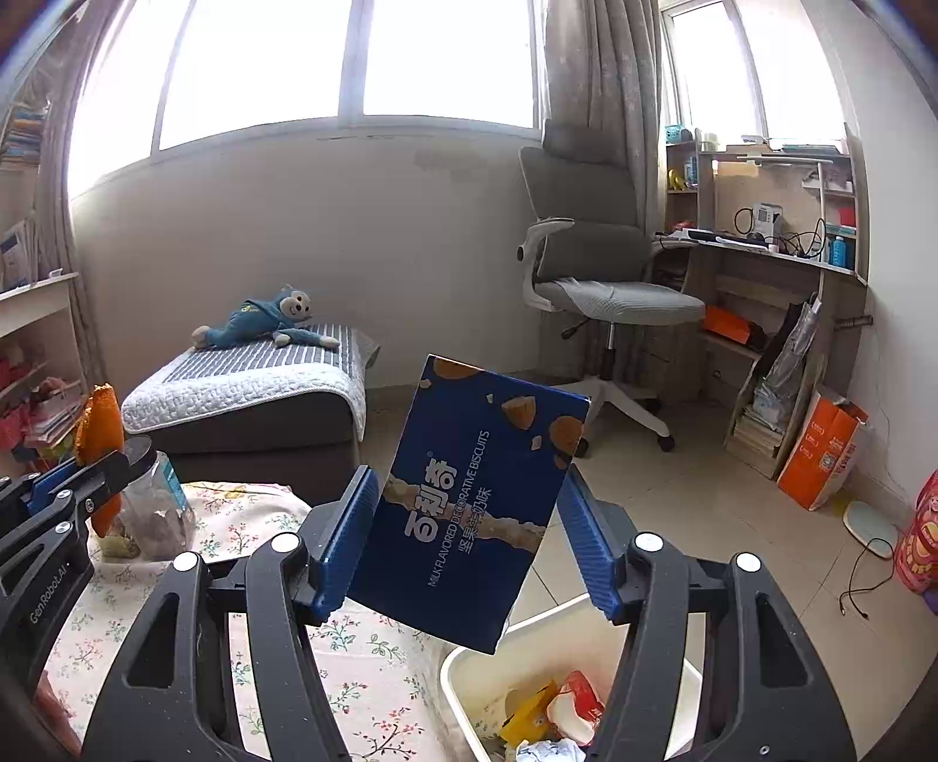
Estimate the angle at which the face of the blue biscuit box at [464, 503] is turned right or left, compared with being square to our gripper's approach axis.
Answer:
Left by 7 degrees
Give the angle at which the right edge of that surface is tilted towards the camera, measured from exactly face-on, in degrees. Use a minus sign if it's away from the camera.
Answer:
7
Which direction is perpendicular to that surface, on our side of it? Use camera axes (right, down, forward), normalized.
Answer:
(-0.11, -0.24, -0.96)
